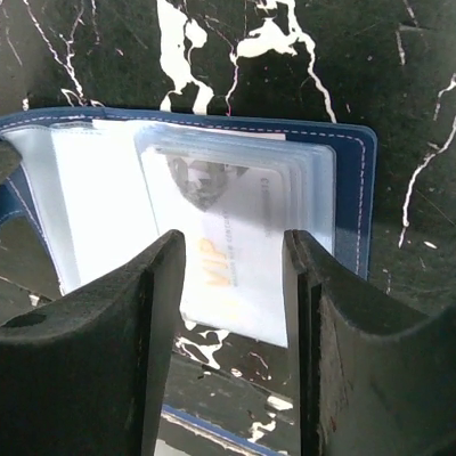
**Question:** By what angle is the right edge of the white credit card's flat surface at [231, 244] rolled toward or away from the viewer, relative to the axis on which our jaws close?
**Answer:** 20 degrees toward

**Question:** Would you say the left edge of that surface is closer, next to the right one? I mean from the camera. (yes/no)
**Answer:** no

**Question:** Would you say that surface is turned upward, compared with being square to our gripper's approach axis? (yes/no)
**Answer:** yes

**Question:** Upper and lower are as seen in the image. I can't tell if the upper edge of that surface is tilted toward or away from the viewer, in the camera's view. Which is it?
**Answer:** toward

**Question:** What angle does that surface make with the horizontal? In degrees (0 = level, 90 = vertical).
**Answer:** 3 degrees

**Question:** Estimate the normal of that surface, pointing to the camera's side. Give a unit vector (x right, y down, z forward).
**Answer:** x=-0.37, y=0.58, z=-0.73

